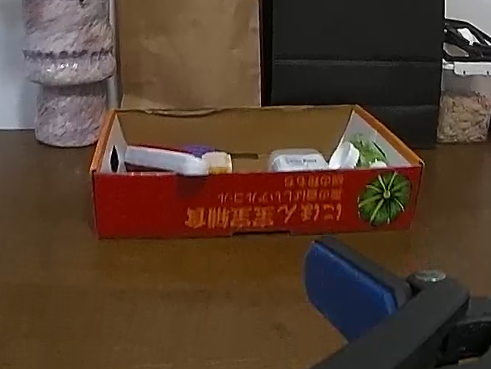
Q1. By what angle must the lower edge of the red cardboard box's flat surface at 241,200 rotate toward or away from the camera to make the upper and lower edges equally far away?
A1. turn it 28 degrees toward the camera

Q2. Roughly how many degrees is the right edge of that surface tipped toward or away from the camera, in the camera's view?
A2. 8 degrees away

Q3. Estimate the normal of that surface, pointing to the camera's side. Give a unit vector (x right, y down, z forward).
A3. x=0.14, y=0.44, z=-0.89

